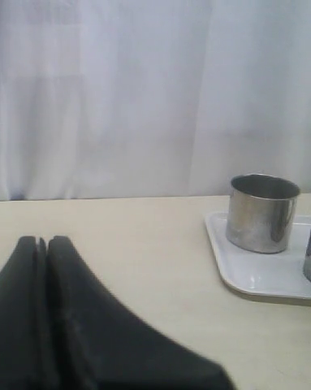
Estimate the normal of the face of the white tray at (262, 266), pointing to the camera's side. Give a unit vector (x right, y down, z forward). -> x=0.07, y=-0.91, z=-0.40
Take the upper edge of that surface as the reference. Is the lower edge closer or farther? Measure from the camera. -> Closer.
